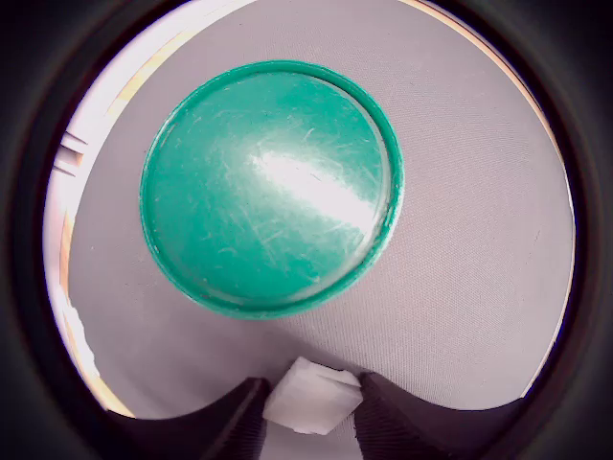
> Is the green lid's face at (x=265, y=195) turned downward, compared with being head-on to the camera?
Nope.
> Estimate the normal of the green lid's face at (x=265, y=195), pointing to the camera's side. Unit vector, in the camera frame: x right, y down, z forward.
[0.00, -0.09, -1.00]
